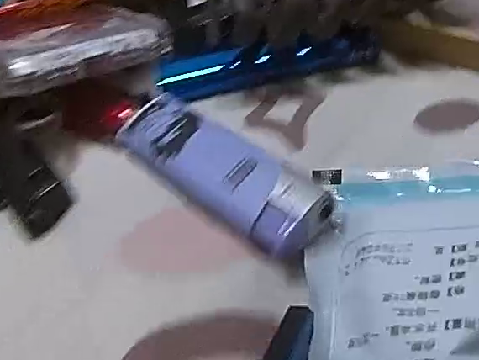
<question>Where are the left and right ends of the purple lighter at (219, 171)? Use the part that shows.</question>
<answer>(121, 101) and (319, 239)</answer>
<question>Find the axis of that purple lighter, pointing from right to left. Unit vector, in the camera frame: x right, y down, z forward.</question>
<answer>x=-0.66, y=-0.44, z=0.60</answer>
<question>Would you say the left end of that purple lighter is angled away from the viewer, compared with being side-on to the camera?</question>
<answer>Yes.</answer>
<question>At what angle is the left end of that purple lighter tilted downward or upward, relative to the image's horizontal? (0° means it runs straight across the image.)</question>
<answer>Up by 35°.</answer>
